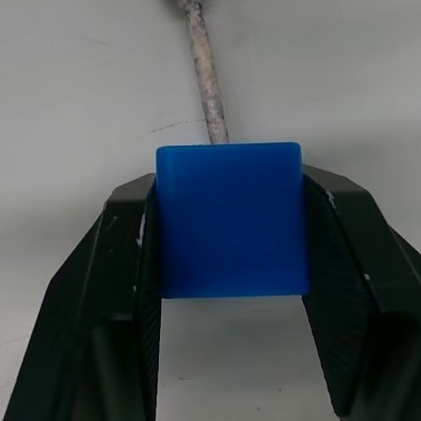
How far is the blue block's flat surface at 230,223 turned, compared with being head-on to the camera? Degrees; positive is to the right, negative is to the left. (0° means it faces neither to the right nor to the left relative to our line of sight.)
6
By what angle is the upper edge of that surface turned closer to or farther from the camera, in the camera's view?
closer by 1°
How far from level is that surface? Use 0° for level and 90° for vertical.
2°
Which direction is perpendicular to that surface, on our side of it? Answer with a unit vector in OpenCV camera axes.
[0.06, 0.00, -1.00]
